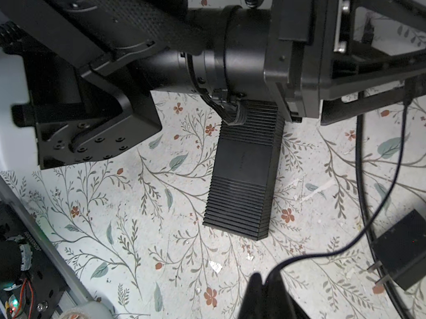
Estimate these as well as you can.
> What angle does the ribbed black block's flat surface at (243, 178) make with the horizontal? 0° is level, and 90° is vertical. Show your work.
Normal (right, down, forward): (-0.53, -0.11, -0.84)
Up: (-0.53, -0.09, -0.84)
Result: 1 degree
